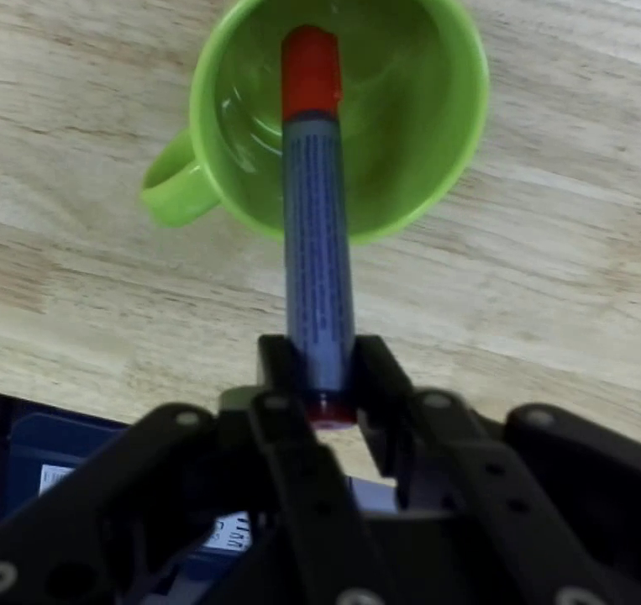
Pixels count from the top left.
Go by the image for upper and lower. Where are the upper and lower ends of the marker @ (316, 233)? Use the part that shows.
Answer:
(308, 25) and (324, 427)
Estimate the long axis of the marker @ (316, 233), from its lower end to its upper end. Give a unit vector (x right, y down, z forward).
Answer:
[-0.04, -0.92, 0.38]
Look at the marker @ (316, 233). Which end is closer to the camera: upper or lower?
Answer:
Lower.
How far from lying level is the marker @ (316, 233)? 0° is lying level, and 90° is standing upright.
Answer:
57°.
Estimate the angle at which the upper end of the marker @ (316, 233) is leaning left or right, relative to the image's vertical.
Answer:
Left by 2°.
